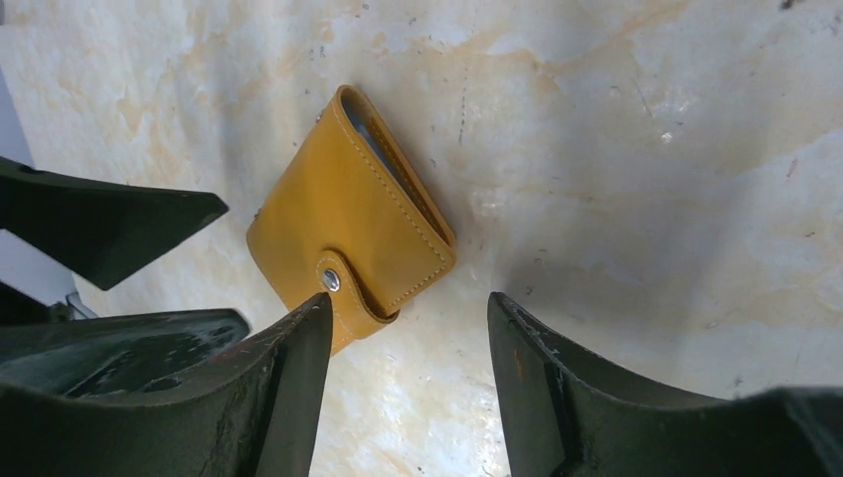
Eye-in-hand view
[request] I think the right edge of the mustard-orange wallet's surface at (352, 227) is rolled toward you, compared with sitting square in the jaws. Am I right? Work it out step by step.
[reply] Normal (right, down, forward): x=-0.60, y=0.28, z=-0.75
Line between the fingertips: x=1.00, y=0.01, z=0.01
Result: yes
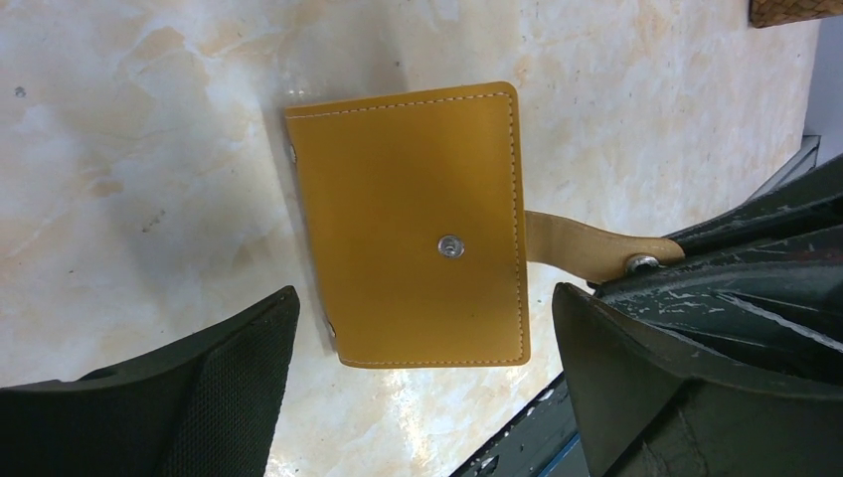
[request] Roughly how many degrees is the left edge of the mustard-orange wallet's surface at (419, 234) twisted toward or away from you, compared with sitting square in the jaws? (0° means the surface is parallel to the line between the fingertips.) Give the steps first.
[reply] Normal (right, down, forward): x=-0.18, y=0.37, z=-0.91
Line between the fingertips: x=1.00, y=0.00, z=-0.02
Result: 10° away
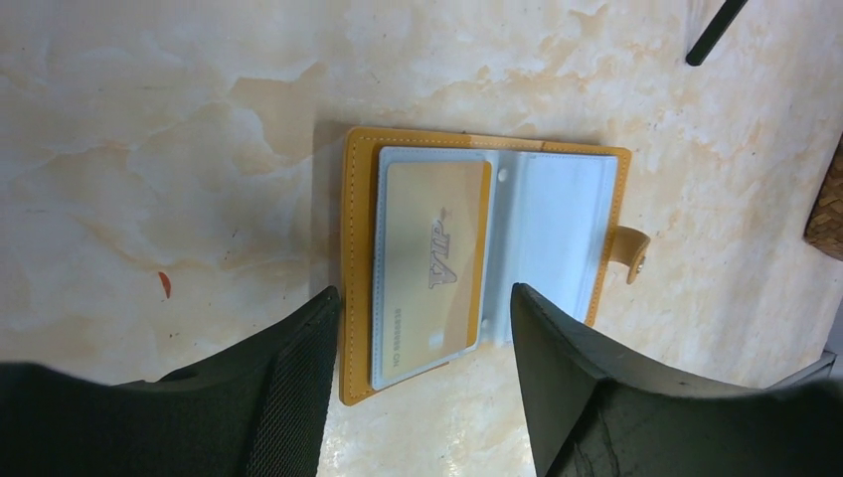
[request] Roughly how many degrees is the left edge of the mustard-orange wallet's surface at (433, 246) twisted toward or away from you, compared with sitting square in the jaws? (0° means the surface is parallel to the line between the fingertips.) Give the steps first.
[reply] Normal (right, down, forward): x=0.53, y=0.23, z=-0.82
Line between the fingertips: x=1.00, y=0.00, z=-0.02
Result: 33° toward
